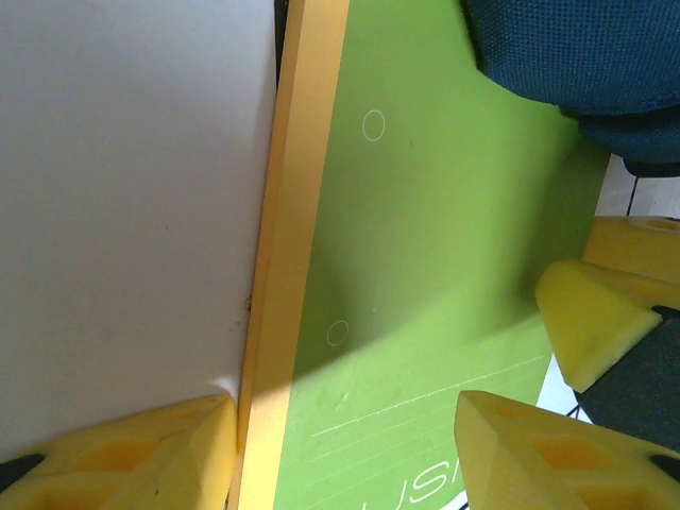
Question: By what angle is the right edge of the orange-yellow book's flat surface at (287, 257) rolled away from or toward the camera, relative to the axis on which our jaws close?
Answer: 38° away from the camera.

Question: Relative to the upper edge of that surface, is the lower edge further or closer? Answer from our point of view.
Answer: Further.

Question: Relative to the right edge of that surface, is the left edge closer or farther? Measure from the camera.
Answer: Closer.

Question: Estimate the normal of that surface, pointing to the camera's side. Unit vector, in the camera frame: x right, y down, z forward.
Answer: [0.61, 0.29, -0.74]

